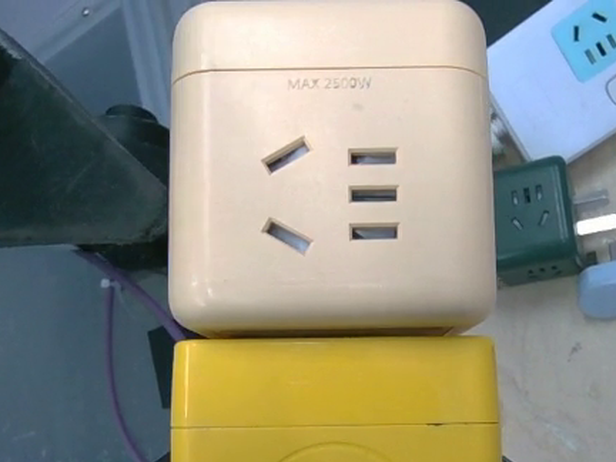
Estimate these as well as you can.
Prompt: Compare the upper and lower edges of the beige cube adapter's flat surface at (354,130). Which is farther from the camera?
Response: the upper edge

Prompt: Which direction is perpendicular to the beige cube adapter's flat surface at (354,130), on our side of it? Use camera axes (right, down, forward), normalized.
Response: x=-0.06, y=-0.29, z=-0.95

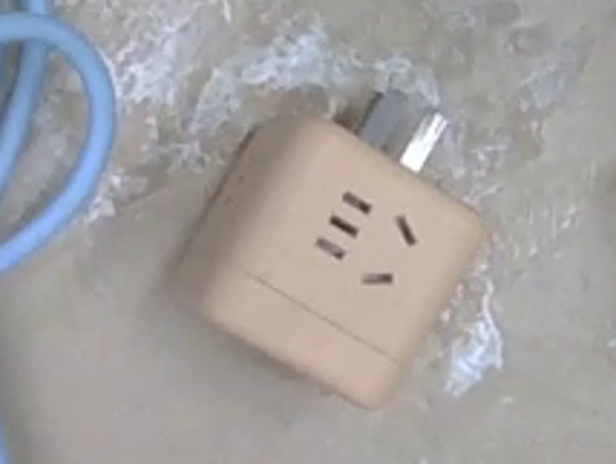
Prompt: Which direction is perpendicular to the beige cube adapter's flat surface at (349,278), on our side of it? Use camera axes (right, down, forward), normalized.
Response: x=0.16, y=0.15, z=-0.98

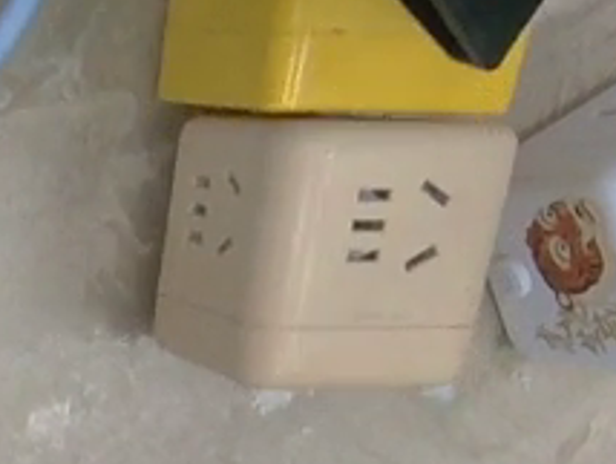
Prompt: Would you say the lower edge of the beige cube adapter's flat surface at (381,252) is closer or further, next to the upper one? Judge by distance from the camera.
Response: further

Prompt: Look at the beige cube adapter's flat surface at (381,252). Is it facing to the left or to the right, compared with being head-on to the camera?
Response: to the right

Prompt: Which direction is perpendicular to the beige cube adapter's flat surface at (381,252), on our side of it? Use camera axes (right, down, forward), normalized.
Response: x=0.48, y=0.14, z=-0.87

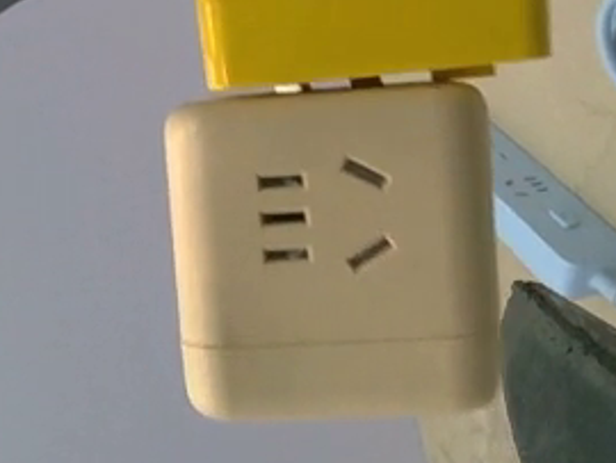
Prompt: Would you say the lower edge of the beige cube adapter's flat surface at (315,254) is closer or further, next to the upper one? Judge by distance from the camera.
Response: further

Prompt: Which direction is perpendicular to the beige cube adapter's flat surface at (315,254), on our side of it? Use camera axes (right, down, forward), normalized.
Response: x=-0.04, y=0.17, z=-0.99

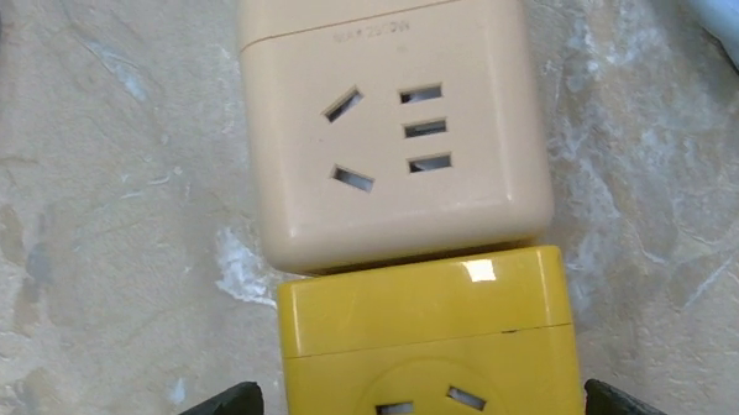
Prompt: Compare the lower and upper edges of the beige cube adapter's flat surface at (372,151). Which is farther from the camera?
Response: the upper edge

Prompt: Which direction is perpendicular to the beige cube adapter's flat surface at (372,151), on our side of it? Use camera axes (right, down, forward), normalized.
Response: x=-0.20, y=-0.22, z=-0.96

